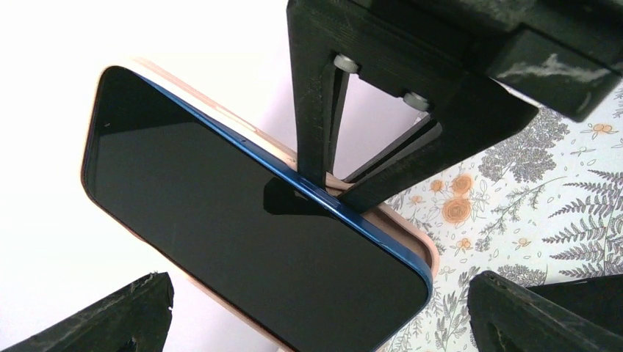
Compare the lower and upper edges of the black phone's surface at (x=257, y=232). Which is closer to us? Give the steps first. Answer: Normal (right, down, forward): x=-0.30, y=0.34, z=-0.89
Result: upper
